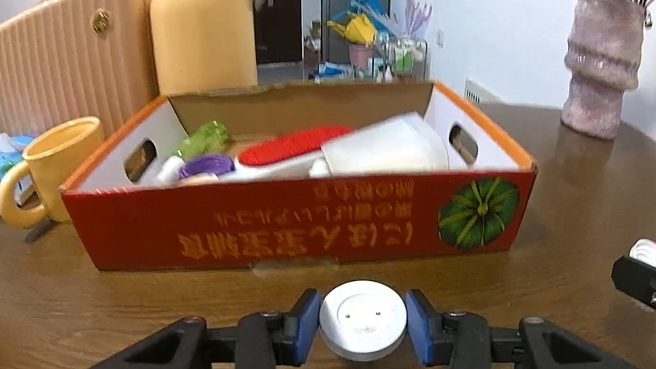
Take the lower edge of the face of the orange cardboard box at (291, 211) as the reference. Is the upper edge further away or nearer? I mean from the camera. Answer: Nearer
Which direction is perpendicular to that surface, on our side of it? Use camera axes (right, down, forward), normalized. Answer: (0.05, 0.53, -0.85)
